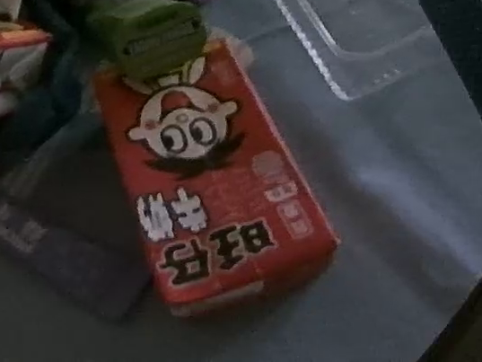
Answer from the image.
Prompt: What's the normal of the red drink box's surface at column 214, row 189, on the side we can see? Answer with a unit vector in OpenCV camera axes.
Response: x=-0.01, y=-0.36, z=-0.93

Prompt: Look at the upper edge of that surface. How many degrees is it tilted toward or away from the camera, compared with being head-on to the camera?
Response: 21 degrees away

